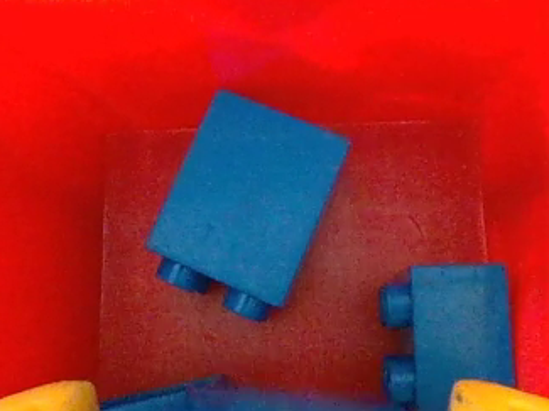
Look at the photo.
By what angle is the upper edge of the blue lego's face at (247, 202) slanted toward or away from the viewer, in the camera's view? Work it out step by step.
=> Normal (right, down, forward): x=-0.05, y=-0.16, z=-0.99
Result: 9 deg away from the viewer.
